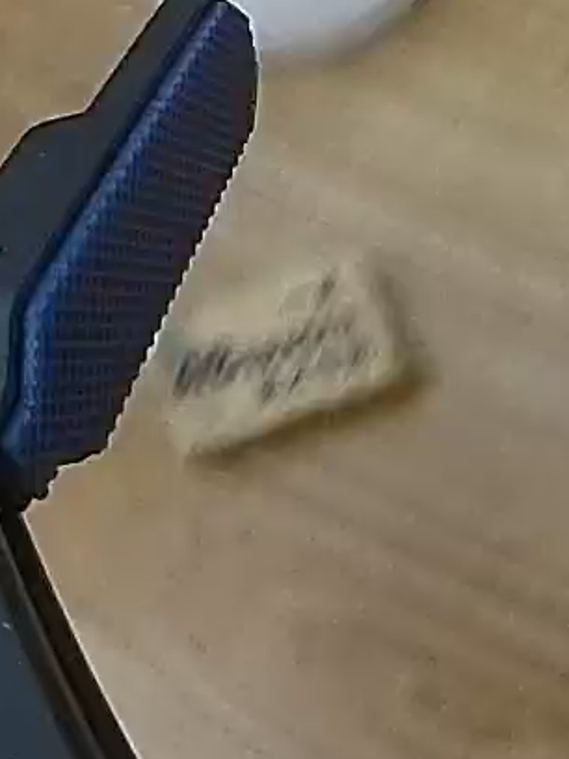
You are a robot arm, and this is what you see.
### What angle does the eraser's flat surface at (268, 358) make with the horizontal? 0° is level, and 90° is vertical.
3°

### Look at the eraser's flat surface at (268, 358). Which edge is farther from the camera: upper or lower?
upper

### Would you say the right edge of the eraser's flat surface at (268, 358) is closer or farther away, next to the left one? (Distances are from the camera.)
closer

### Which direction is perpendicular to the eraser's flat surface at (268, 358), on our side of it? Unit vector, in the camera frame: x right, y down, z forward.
(-0.25, -0.24, -0.94)

